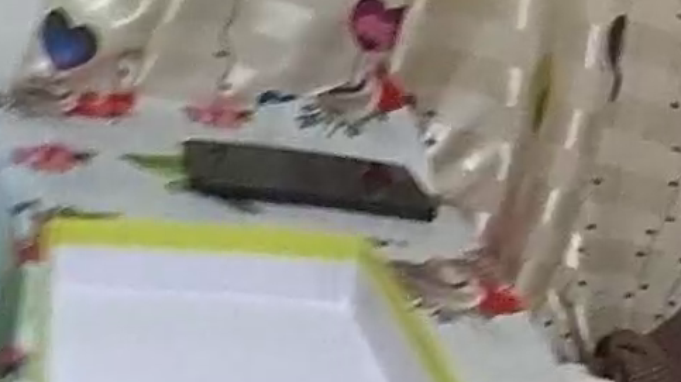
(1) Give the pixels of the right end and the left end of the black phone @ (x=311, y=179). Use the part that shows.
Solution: (x=438, y=199) and (x=183, y=165)
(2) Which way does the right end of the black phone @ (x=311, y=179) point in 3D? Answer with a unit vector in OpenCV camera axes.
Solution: x=0.97, y=0.09, z=0.22
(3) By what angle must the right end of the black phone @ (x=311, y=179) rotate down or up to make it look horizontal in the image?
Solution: turn it up by 8°
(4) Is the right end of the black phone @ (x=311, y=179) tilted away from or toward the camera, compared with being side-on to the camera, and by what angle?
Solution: away from the camera by 11°
